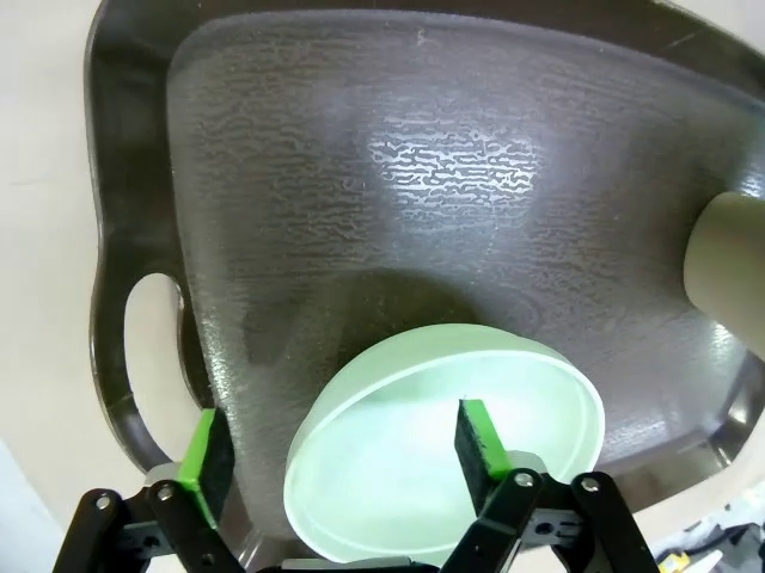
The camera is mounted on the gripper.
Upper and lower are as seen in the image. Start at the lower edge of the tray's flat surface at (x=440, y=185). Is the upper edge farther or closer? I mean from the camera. Closer.
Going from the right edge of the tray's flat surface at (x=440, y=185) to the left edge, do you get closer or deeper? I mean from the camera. Closer.
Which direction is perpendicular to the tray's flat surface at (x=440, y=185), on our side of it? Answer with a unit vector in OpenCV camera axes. (0.15, 0.41, -0.90)
